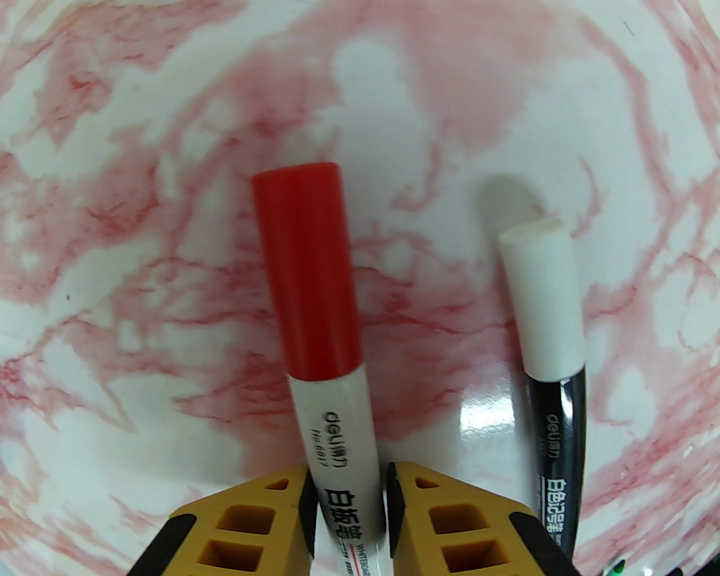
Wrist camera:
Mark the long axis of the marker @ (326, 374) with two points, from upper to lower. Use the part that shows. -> (293, 166) and (366, 574)
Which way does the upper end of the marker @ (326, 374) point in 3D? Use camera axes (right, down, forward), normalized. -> [-0.13, -0.97, -0.23]
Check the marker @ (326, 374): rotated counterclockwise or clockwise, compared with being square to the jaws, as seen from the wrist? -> Counterclockwise.
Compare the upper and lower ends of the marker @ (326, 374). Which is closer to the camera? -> The upper end.
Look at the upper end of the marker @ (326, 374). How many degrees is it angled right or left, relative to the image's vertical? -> Left by 10°.
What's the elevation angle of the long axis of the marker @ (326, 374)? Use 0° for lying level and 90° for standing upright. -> 0°.
